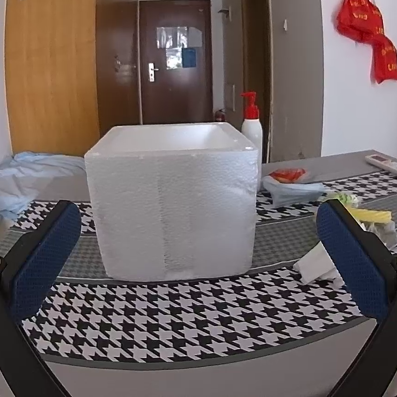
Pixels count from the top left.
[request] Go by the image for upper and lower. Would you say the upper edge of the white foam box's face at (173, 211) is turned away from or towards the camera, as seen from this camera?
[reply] towards the camera
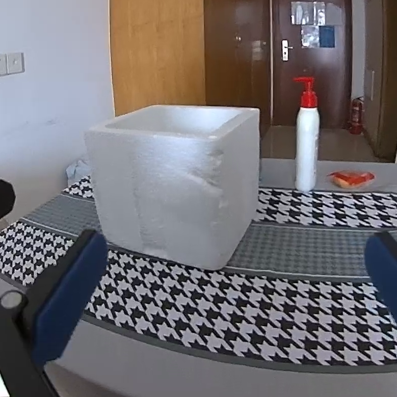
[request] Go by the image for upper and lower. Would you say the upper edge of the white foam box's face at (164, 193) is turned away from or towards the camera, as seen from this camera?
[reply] towards the camera
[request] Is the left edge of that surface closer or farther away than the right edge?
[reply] farther away
